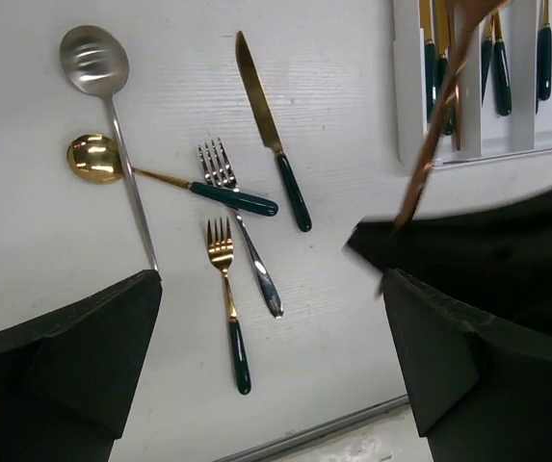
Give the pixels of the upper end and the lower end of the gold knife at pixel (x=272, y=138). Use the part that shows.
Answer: (x=232, y=34) and (x=308, y=231)
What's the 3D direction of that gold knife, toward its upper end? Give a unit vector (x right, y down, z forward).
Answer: x=-0.37, y=-0.91, z=-0.21
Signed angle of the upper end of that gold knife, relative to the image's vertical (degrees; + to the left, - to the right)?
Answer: 21
